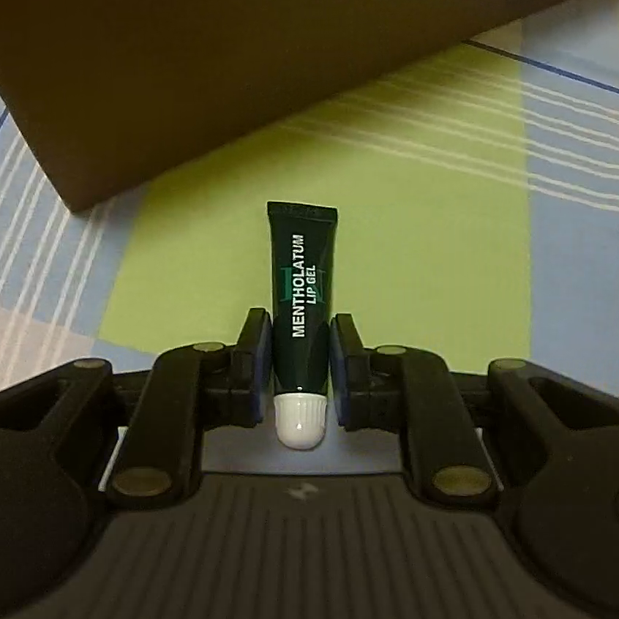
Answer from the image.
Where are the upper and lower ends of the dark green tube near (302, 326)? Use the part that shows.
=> (307, 203) and (297, 448)
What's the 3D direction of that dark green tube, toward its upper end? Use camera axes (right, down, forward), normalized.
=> (0.04, -0.98, 0.18)
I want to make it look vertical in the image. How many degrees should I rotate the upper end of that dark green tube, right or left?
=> turn it left by 2°
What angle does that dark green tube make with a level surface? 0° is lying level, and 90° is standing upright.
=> 6°
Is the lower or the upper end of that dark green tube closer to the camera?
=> the lower end
